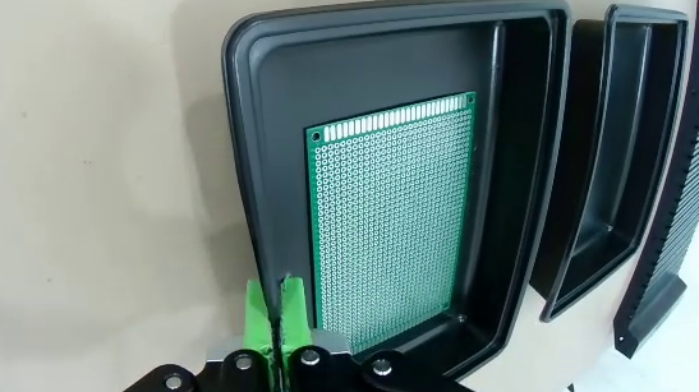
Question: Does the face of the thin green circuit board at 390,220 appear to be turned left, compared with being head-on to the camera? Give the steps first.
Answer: Normal (right, down, forward): (0.54, 0.41, -0.73)
Result: no

